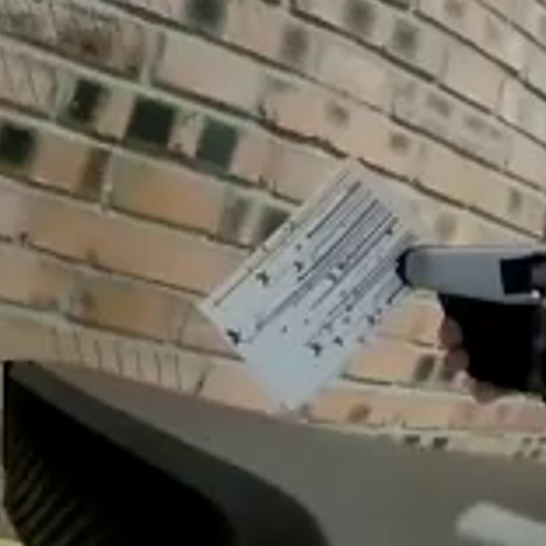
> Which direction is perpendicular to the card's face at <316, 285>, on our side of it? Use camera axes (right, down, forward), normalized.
(0.17, 0.16, -0.97)
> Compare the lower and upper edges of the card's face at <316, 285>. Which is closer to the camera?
Upper
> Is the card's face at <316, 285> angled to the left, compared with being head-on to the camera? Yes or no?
No
